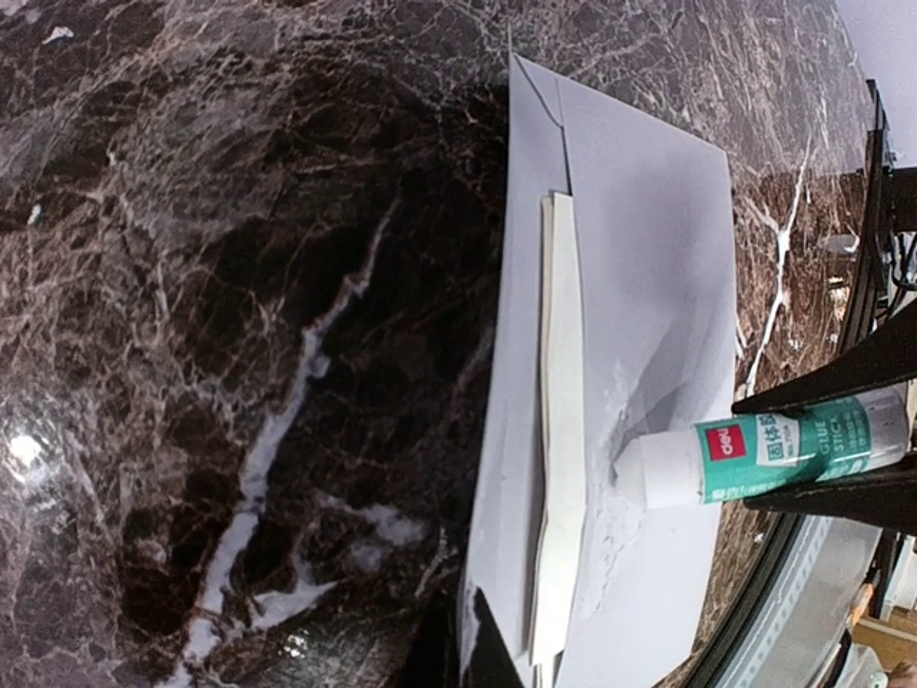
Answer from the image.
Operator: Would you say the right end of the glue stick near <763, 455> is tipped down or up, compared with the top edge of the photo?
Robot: Up.
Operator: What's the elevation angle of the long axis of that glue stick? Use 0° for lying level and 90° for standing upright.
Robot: 48°.
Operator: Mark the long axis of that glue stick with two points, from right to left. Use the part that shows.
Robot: <909, 420> and <616, 479>
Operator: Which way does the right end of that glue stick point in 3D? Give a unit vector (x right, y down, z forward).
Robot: (0.93, -0.17, -0.31)
